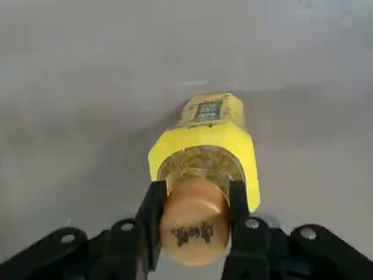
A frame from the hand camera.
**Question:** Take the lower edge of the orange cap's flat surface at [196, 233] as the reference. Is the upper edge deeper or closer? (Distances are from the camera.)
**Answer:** Closer.

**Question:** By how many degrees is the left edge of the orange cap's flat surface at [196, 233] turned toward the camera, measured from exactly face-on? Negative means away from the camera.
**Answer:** -3

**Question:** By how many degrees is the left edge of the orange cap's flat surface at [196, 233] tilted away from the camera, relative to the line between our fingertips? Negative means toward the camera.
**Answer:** 0

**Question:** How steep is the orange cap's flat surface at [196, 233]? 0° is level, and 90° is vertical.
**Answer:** 8 degrees.

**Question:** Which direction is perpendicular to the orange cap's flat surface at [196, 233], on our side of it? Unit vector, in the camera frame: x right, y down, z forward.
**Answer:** x=-0.09, y=0.15, z=-0.99

